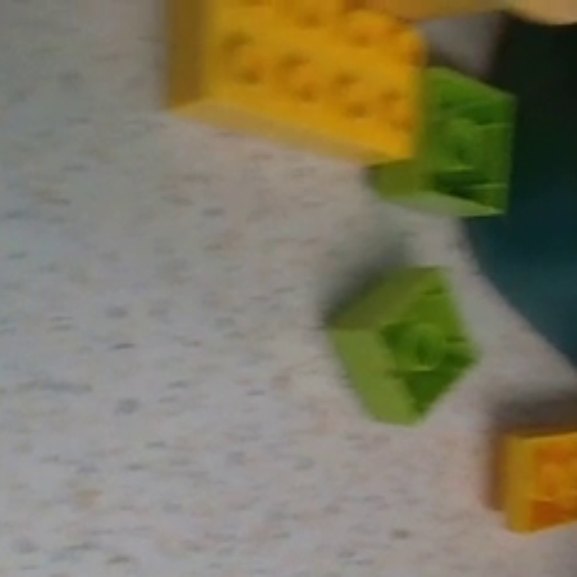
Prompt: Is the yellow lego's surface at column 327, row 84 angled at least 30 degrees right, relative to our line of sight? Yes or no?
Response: Yes.

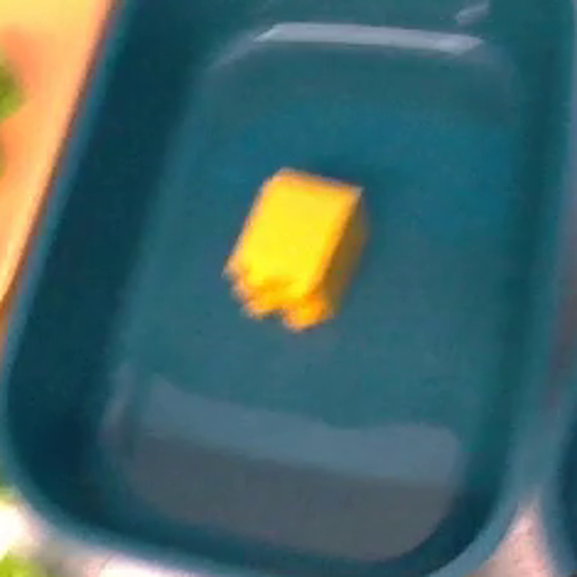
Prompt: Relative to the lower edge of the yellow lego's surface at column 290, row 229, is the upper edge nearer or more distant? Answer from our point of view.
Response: More distant.

